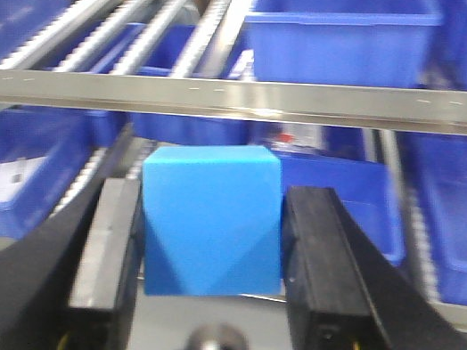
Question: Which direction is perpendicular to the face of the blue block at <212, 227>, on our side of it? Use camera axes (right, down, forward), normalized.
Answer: x=0.08, y=0.32, z=-0.95

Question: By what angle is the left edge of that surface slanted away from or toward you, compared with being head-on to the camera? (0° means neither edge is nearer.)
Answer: Toward by 2°.

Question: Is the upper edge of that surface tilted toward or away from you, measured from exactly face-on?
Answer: Toward.

